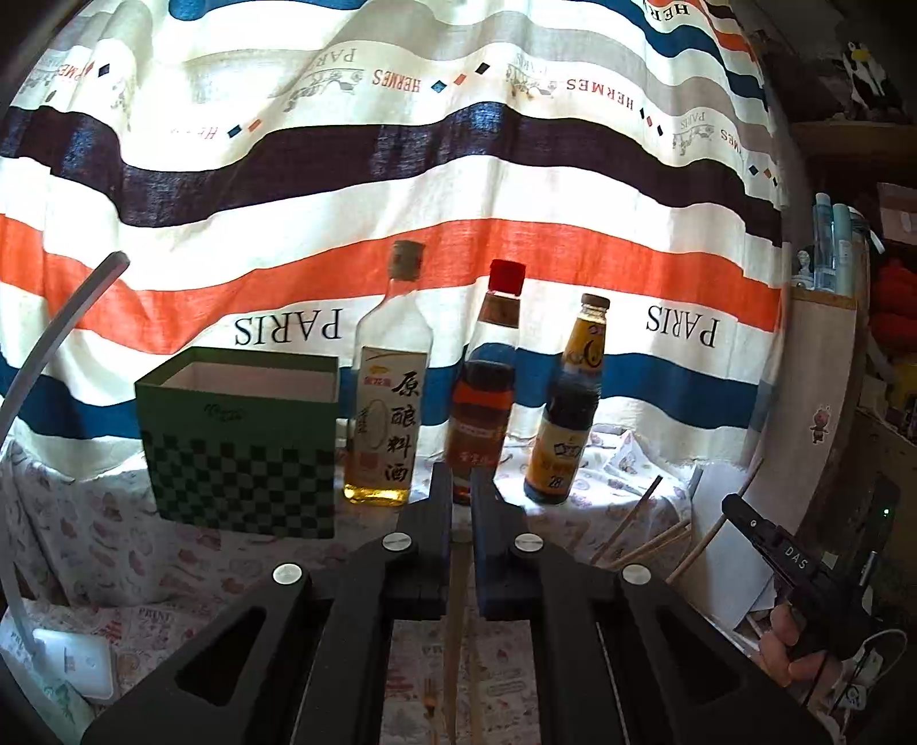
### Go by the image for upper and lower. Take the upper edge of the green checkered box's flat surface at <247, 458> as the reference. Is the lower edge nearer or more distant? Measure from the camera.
more distant

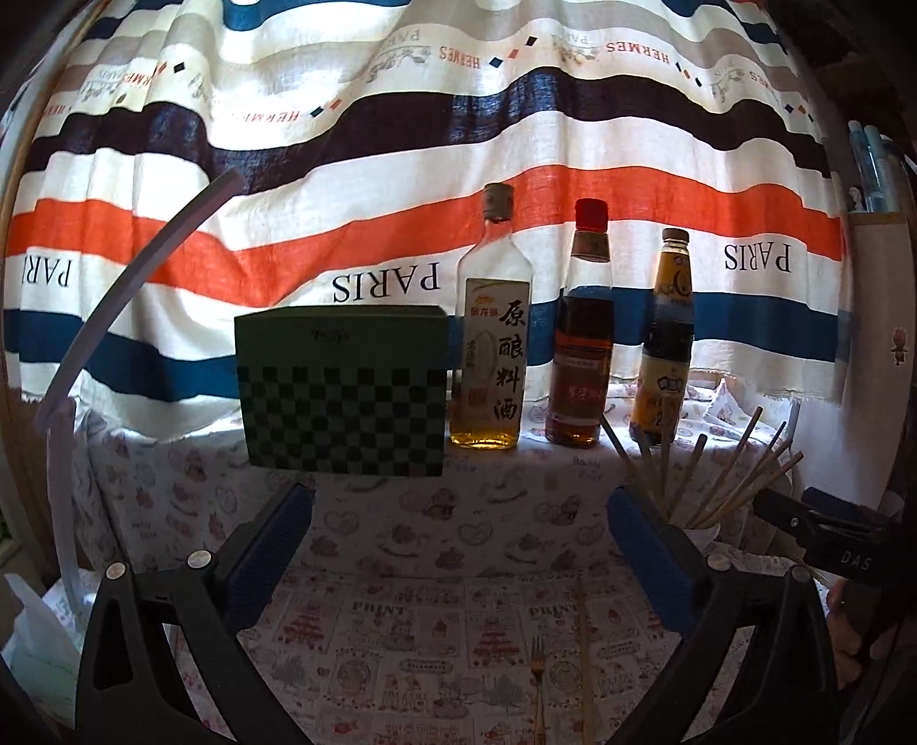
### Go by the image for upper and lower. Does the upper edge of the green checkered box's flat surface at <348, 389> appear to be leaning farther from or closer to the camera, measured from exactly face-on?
closer

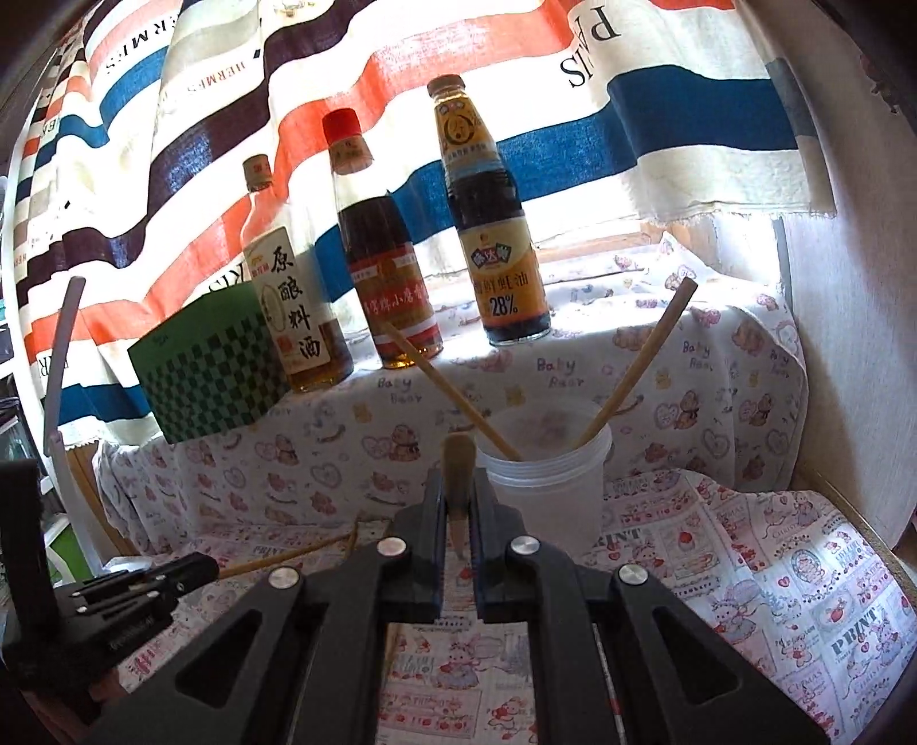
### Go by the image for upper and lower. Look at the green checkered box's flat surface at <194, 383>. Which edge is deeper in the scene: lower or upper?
lower

